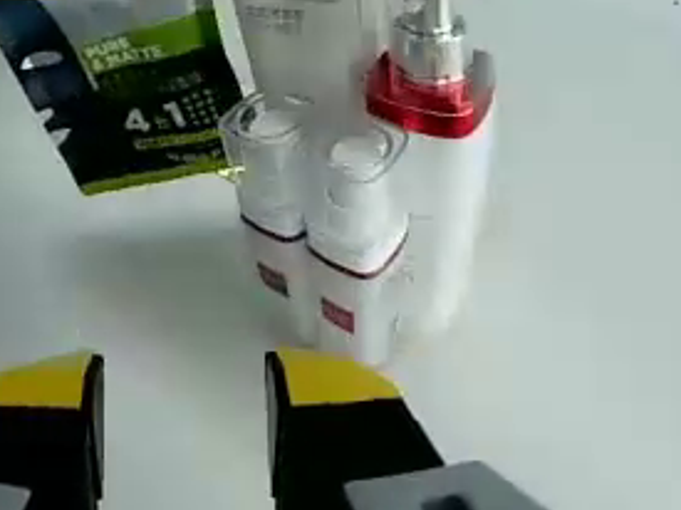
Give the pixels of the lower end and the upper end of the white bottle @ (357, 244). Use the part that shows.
(356, 366) and (351, 123)
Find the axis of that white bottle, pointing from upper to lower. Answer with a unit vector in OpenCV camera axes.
[0.04, 0.71, 0.70]
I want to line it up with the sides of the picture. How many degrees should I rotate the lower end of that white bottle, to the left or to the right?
turn it left by 1 deg
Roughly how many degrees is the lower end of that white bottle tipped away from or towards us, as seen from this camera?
away by 47 deg
